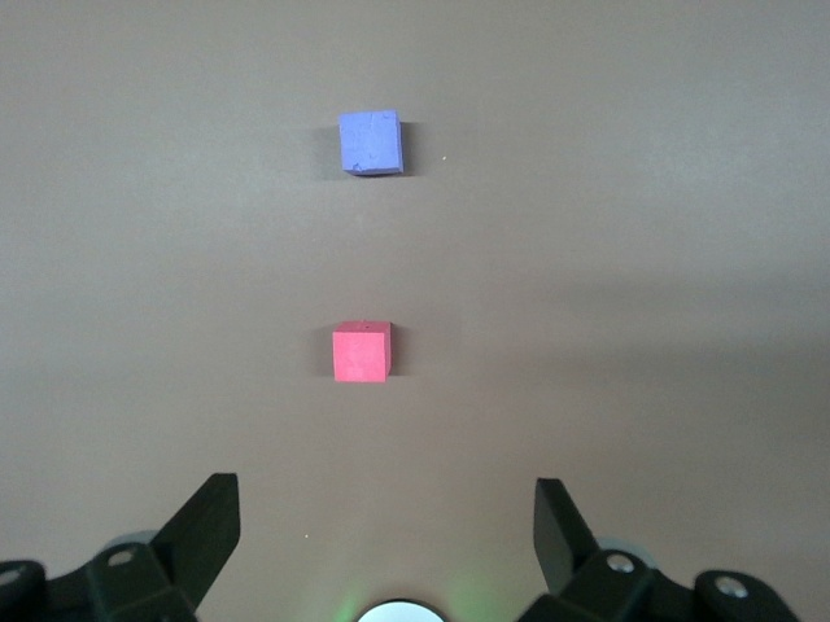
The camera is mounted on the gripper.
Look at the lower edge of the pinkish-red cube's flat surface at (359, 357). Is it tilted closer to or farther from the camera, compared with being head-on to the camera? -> farther from the camera
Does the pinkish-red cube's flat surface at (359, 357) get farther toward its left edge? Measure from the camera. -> yes
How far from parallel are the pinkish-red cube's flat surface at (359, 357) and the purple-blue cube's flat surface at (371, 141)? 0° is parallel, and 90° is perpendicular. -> 0°
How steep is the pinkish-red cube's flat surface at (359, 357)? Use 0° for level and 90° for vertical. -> 1°
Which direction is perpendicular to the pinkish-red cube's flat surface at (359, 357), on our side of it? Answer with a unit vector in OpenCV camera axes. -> (-0.08, 0.19, -0.98)
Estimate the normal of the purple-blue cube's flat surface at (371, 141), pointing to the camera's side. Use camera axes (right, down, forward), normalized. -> (-0.08, 0.20, -0.98)
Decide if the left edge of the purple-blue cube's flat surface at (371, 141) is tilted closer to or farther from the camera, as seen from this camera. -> farther from the camera
